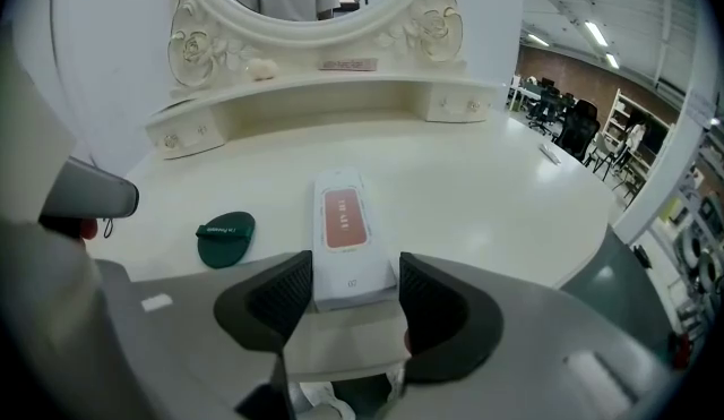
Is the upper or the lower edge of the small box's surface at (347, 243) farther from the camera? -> upper
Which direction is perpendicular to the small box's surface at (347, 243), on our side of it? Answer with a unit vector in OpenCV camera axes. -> [-0.01, -0.63, -0.78]
